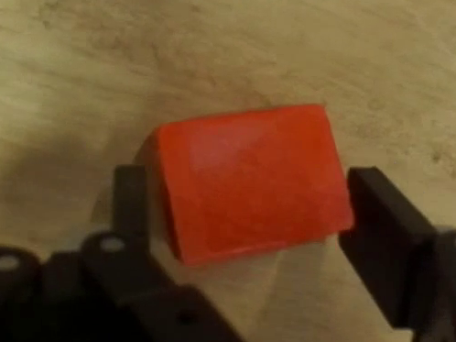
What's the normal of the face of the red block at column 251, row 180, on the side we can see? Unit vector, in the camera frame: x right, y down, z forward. (0.24, -0.13, -0.96)
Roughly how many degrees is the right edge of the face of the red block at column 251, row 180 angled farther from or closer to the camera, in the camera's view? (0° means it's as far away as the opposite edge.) 16 degrees farther from the camera
